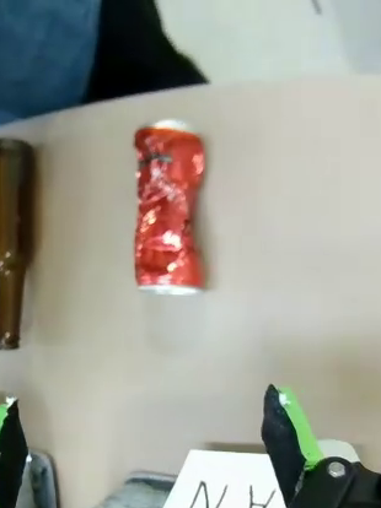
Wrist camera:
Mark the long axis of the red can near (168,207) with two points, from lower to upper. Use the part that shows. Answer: (168,294) and (167,120)
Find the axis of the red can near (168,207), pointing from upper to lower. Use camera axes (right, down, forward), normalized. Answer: (0.00, 0.98, -0.20)
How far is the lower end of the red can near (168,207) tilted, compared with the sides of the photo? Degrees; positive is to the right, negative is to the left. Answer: 0
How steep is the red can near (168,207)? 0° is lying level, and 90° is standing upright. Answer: 5°
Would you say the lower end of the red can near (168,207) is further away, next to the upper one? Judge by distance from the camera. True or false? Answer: false
